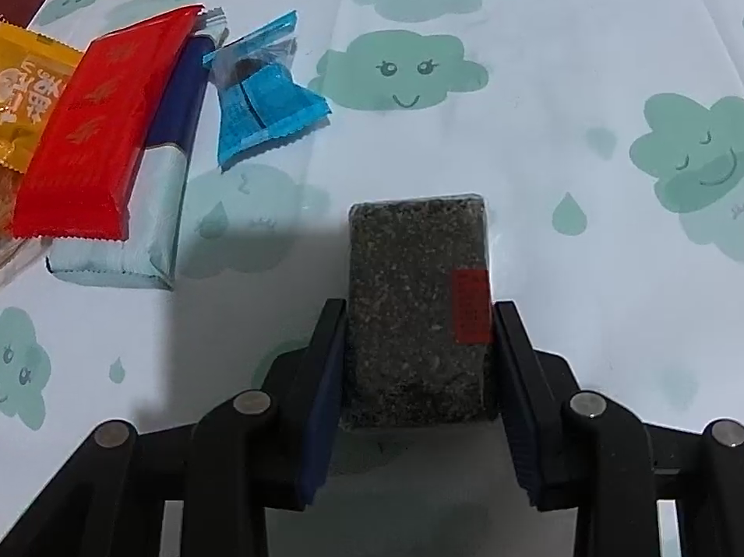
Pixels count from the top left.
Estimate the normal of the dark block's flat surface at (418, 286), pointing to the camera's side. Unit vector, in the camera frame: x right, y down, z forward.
(-0.17, -0.29, -0.94)

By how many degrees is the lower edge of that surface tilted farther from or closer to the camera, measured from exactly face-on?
closer to the camera by 16°

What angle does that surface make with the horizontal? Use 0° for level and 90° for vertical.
1°

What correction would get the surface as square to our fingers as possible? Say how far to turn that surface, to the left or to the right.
turn it to the right by 7°

